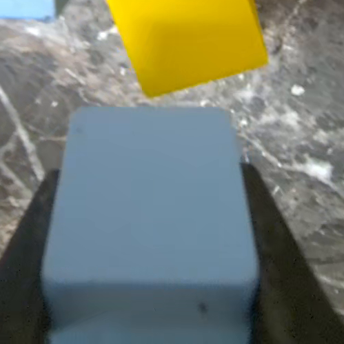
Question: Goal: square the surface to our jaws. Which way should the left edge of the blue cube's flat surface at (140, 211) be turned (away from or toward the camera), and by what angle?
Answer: 0°

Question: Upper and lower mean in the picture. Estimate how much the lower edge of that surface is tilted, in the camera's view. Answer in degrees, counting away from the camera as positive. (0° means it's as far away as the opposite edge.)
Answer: -35

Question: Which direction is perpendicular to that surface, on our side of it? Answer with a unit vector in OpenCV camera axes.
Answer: (0.03, -0.63, -0.78)

